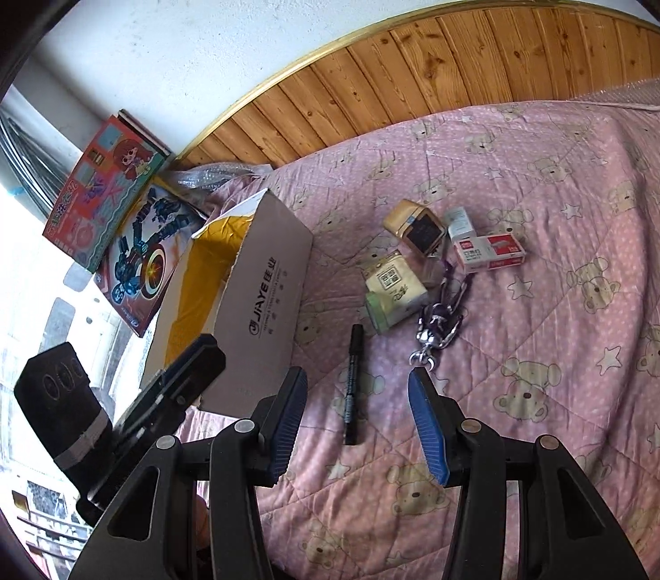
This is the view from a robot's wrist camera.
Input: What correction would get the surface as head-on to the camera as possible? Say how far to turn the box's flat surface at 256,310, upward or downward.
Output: turn it downward by 9°
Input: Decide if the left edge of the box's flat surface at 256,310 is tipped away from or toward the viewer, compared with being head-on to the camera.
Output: toward the viewer
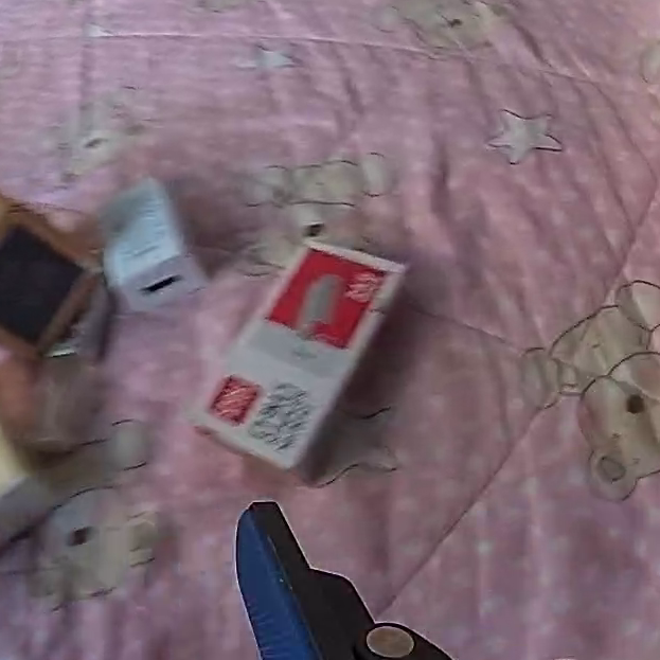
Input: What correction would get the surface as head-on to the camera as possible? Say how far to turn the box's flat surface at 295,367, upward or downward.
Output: turn it downward by 27°
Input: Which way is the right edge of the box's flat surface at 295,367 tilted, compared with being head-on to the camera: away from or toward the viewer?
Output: toward the viewer
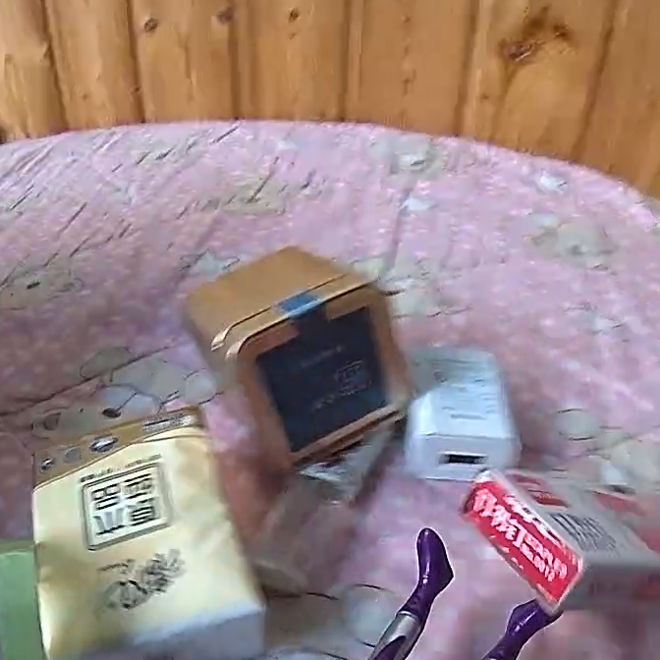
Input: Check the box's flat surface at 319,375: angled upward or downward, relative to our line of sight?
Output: downward
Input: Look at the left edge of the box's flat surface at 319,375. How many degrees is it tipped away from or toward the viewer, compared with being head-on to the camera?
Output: toward the viewer by 27°
